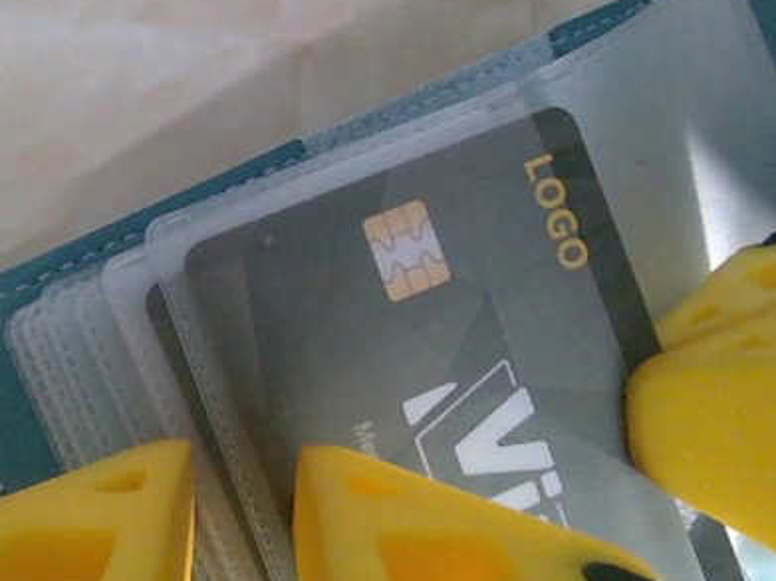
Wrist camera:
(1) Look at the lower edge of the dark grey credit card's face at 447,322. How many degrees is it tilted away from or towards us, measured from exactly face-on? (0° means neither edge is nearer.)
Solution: away by 9 deg
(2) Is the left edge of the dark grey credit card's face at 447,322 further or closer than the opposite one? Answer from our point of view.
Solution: closer
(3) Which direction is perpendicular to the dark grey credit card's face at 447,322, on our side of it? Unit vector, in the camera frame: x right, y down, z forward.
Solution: x=0.32, y=0.11, z=-0.94
